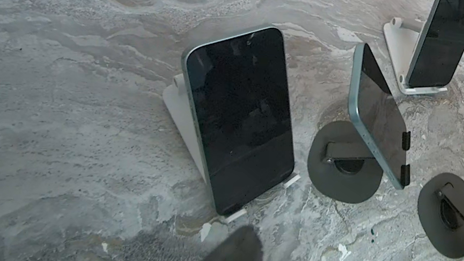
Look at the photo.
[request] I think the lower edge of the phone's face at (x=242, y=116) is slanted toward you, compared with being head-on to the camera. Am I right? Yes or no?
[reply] no
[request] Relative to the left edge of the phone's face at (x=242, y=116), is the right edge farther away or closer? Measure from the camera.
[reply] farther away
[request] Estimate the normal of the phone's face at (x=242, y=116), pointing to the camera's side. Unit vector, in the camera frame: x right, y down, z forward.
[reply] x=0.43, y=0.46, z=-0.78
